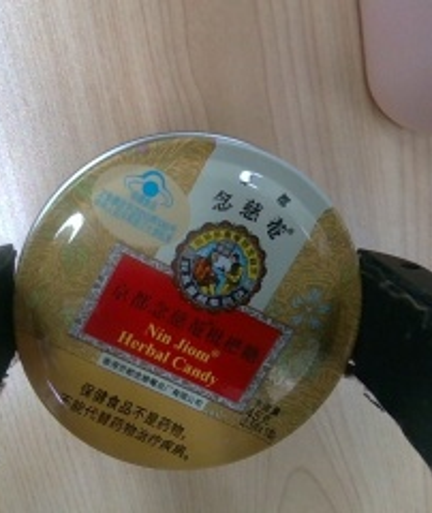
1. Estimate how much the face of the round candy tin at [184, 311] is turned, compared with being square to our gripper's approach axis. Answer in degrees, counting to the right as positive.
-1
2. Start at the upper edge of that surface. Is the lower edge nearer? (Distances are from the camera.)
no
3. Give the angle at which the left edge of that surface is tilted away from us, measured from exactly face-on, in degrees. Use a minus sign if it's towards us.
-6
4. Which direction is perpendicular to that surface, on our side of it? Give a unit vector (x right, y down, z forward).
x=0.17, y=0.21, z=-0.96
